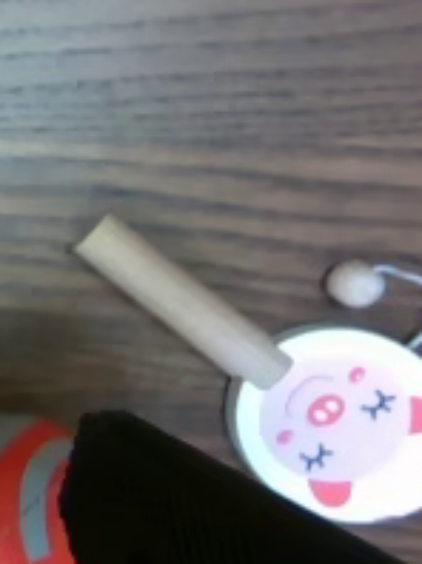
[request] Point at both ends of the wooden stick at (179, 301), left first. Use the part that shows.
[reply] (88, 232) and (281, 379)
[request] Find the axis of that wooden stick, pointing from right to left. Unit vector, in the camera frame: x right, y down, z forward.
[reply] x=-0.74, y=-0.63, z=-0.22
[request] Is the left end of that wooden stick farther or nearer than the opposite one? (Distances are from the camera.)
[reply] Nearer.
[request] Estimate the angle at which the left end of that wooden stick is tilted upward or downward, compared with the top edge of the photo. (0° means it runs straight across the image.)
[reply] Up by 37°.
